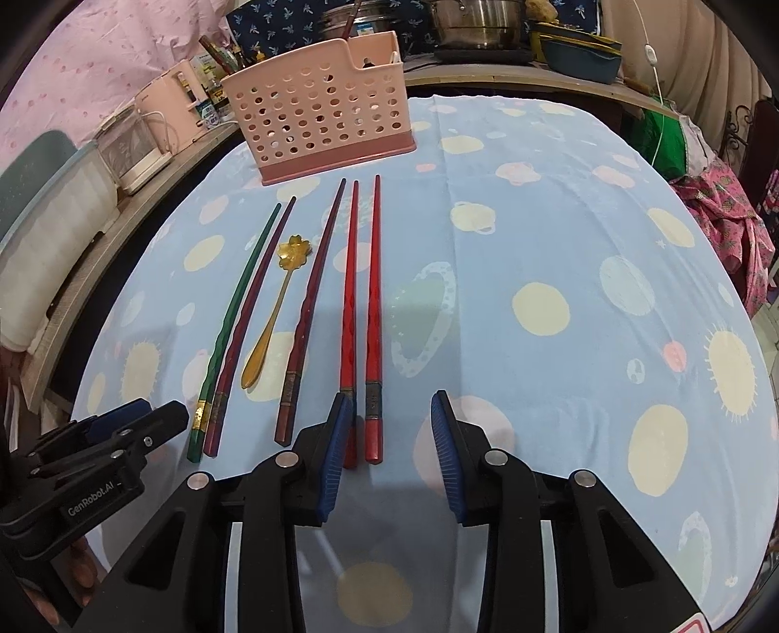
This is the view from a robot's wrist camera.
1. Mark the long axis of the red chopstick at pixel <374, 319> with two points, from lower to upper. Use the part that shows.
<373, 464> and <377, 175>
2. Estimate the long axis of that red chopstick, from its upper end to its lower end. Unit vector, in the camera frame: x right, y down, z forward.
x=0.02, y=0.82, z=-0.58
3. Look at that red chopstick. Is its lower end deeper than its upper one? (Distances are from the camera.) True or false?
False.
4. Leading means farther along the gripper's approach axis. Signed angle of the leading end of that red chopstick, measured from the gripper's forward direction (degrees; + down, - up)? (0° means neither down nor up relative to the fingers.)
-42
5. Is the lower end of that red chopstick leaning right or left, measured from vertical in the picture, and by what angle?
Left by 1°.
